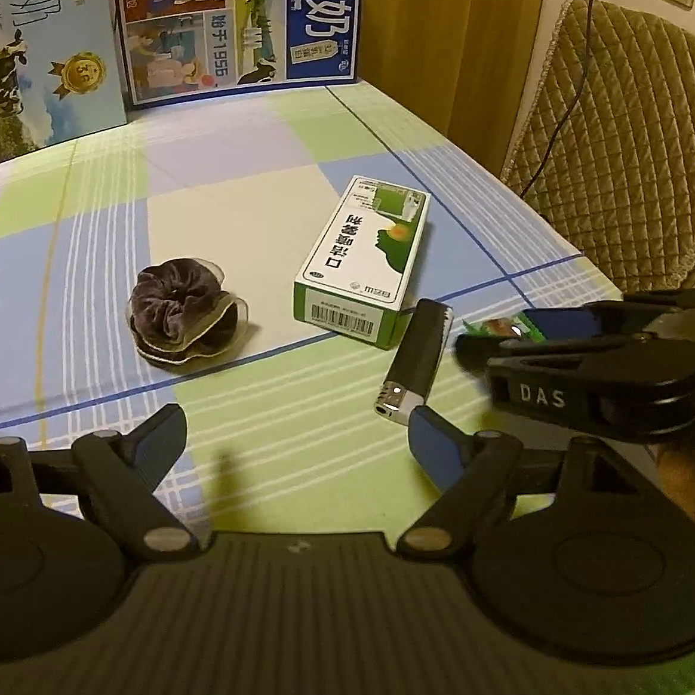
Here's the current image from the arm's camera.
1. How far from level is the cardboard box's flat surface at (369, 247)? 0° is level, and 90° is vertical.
0°
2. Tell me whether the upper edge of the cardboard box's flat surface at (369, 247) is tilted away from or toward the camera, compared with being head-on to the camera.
away
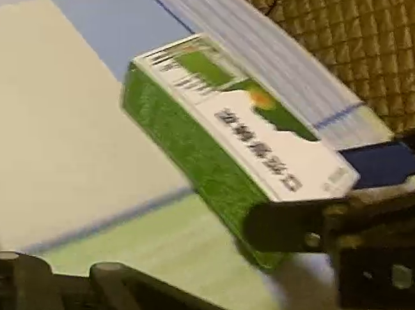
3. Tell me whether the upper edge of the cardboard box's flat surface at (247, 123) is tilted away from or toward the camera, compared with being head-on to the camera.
away
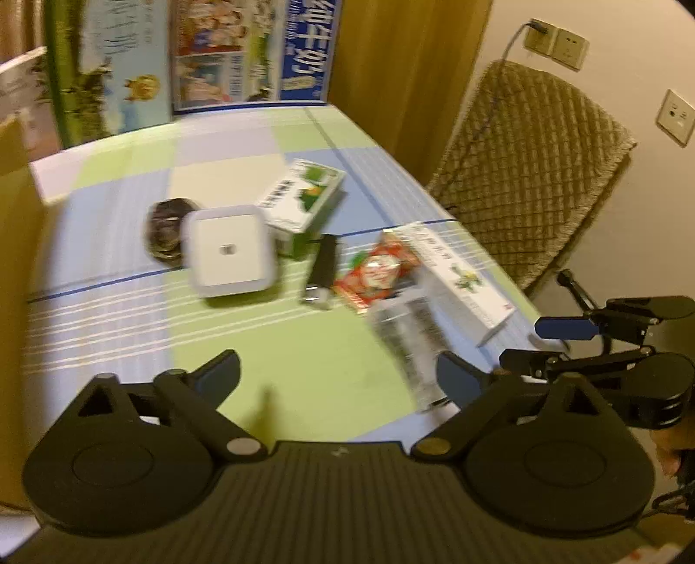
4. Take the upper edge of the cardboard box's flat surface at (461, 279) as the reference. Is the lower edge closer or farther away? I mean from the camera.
closer
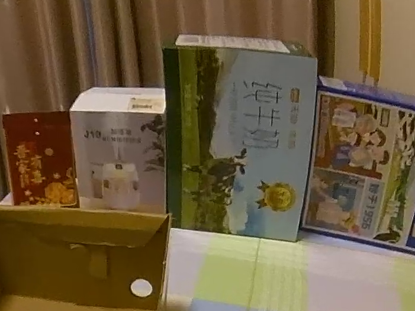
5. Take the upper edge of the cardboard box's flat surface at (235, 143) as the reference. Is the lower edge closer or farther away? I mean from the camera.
farther away
